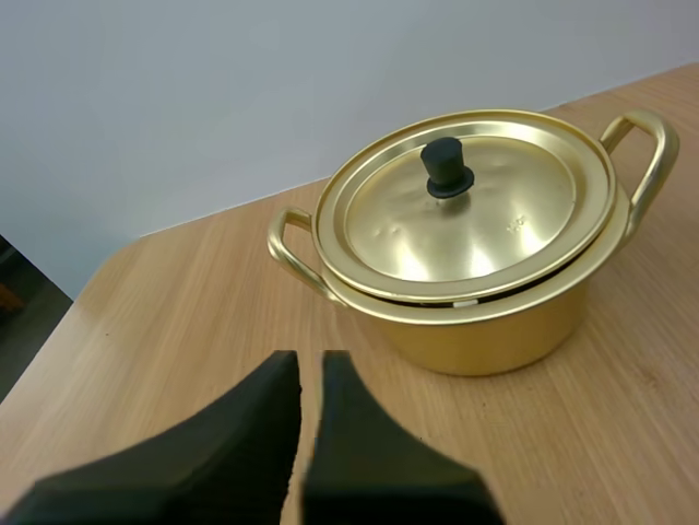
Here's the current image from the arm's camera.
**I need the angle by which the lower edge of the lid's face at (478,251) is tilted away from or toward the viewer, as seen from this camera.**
Toward by 47 deg

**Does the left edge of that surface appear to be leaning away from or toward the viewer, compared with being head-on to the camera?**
Away

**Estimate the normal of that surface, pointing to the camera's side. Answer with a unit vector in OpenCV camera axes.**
[-0.31, -0.70, -0.64]

